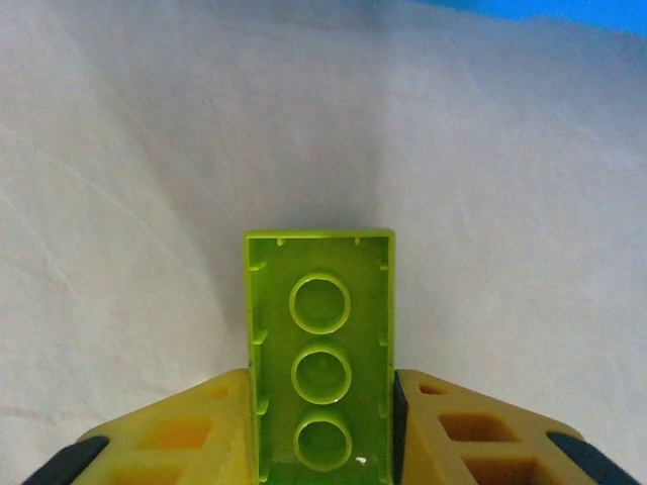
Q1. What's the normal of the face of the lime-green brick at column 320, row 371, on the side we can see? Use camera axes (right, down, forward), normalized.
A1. x=-0.11, y=0.10, z=-0.99

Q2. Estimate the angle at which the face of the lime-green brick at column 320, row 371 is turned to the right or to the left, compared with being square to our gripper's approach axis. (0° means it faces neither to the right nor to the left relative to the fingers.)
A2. 7 deg to the left.

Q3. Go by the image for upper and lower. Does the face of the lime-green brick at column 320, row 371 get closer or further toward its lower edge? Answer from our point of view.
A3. Further.

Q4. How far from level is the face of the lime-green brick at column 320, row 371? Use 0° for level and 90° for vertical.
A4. 5 deg.

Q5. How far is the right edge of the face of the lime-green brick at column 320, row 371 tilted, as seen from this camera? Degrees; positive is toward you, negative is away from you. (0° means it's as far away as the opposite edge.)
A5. 7

